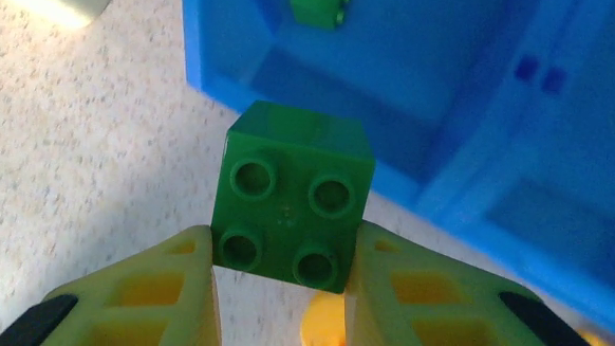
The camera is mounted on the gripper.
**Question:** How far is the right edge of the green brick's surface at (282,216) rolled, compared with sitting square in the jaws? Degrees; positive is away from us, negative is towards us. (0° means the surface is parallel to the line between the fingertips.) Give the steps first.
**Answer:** Normal (right, down, forward): x=0.00, y=0.28, z=-0.96
Line between the fingertips: x=1.00, y=-0.02, z=0.06
Result: -4

